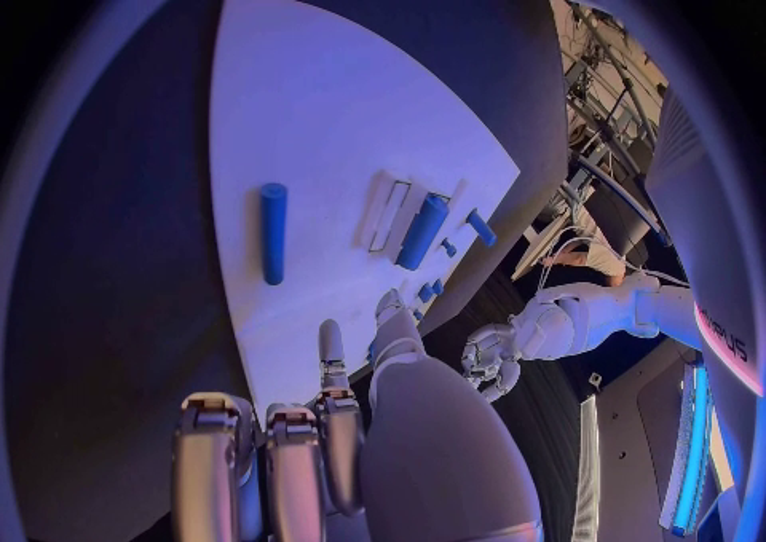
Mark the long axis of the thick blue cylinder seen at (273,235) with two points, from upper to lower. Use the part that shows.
(274,183) and (274,284)
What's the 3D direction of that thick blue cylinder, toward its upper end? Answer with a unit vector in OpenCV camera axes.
[0.35, -0.73, -0.58]
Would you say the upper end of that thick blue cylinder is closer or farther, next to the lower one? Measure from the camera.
closer
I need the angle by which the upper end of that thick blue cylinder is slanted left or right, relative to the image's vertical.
0 degrees
